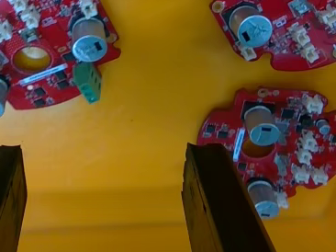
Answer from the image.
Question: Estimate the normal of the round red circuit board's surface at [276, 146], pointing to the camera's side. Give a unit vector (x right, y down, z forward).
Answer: [-0.01, 0.70, -0.72]

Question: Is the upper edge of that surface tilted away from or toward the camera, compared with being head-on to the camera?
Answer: toward

